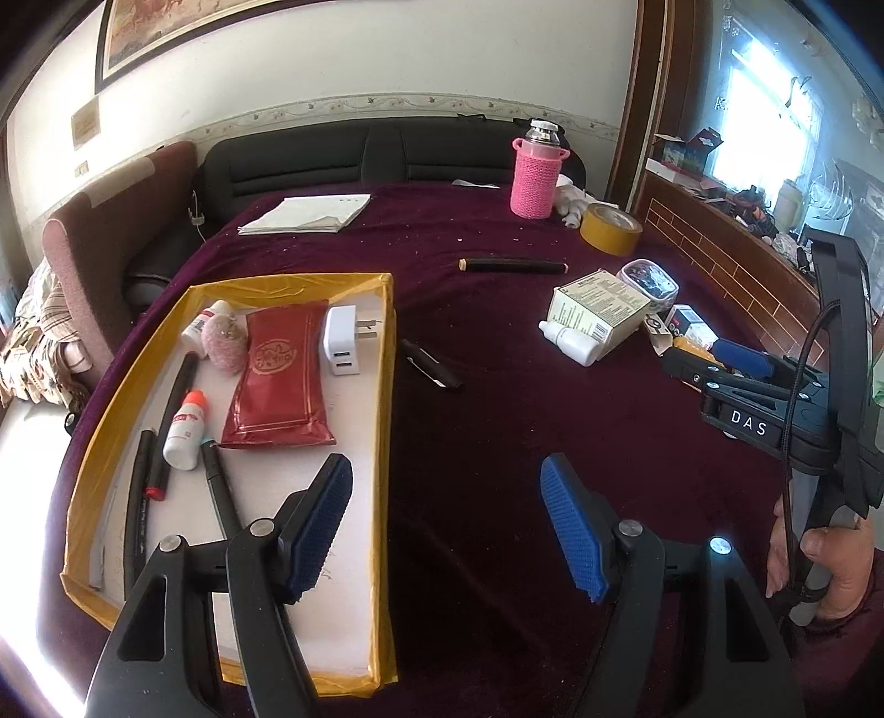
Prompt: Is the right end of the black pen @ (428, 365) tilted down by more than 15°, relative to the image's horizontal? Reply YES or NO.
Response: YES

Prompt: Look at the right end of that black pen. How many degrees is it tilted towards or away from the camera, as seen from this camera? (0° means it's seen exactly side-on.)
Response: towards by 29°

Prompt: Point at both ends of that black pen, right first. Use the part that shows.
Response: (458, 389) and (399, 341)

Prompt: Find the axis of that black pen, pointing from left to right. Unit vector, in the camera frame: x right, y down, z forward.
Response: (0.70, 0.55, -0.46)

